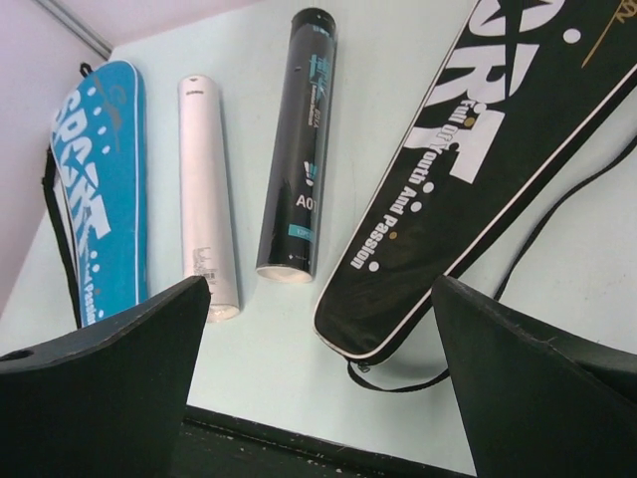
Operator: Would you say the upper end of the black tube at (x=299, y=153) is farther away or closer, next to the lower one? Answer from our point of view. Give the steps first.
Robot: Ends: upper (x=315, y=7); lower (x=285, y=281)
Axis, lower to upper (right, down, forward): (0.08, -0.94, 0.33)
Result: farther away
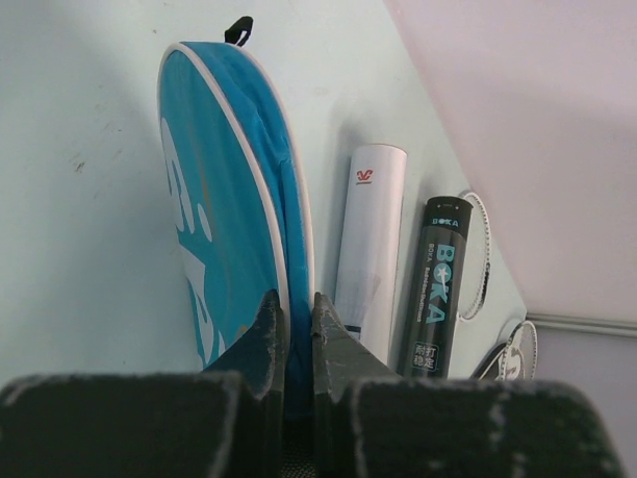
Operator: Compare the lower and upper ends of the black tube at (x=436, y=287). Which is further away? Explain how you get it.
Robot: Ends: upper (x=450, y=196); lower (x=421, y=380)
Axis, lower to upper (right, down, forward): (0.22, -0.94, 0.25)
Result: upper
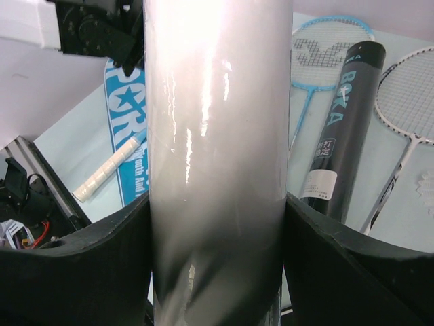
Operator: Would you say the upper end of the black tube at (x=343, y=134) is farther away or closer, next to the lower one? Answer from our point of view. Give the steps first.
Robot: Ends: upper (x=370, y=41); lower (x=319, y=215)
Axis, lower to upper (right, down, forward): (0.42, -0.83, 0.37)
Result: farther away
